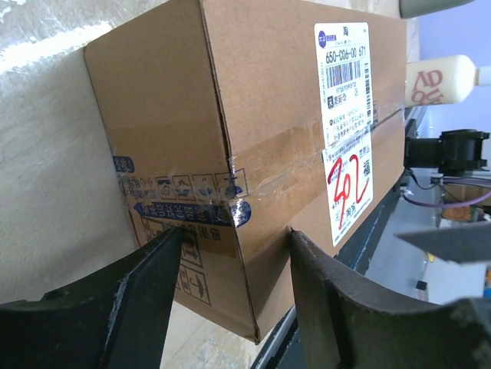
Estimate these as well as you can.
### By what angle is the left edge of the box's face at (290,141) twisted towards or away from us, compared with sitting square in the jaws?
49 deg towards.

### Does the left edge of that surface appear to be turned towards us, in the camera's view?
Yes.

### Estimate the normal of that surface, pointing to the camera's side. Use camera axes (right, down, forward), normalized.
(0.75, 0.09, -0.65)

